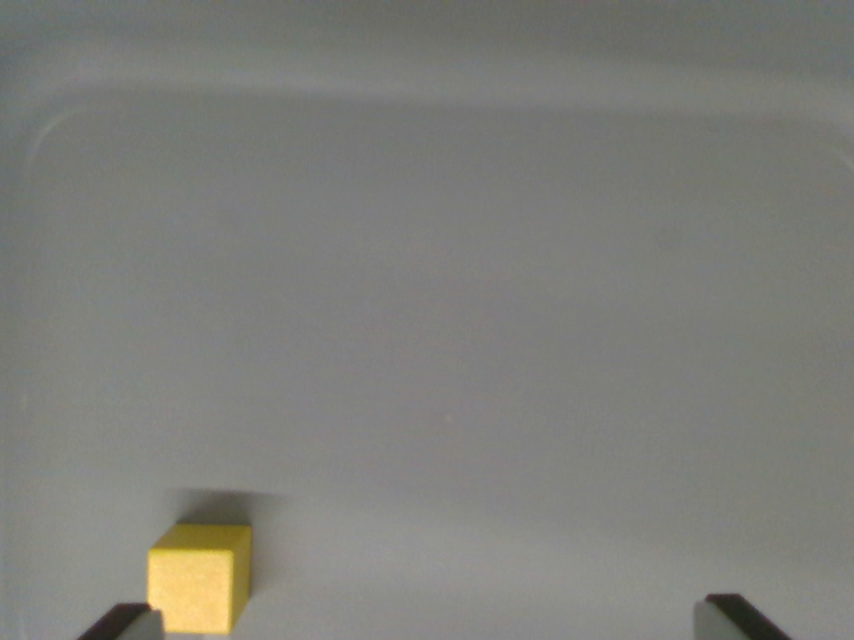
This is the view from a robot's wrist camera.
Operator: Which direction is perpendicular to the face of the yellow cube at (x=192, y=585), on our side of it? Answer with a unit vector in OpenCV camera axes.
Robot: [0.05, -0.03, -1.00]
